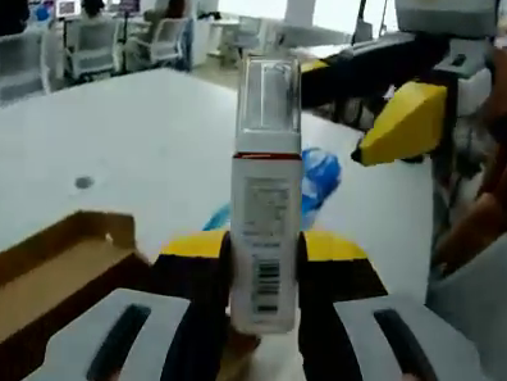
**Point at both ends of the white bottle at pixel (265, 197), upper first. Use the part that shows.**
(270, 58) and (260, 334)

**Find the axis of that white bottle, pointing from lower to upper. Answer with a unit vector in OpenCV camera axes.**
[0.04, -1.00, -0.06]

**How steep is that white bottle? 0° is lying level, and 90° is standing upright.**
54°

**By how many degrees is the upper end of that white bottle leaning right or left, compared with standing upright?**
left by 10°

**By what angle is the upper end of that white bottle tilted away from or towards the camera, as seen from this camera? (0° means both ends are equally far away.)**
towards the camera by 7°

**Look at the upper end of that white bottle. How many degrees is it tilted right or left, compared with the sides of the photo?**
right by 2°

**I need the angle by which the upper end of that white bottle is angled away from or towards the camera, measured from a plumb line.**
away from the camera by 35°

